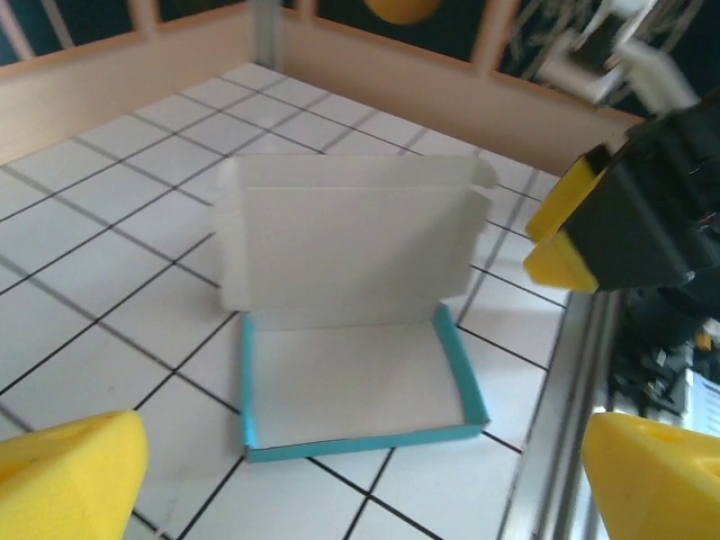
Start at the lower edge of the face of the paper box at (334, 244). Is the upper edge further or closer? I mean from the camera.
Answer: Closer
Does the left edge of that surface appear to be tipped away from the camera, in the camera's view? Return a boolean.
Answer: False
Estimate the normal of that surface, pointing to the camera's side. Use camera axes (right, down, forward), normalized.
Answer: (0.18, 0.62, -0.76)
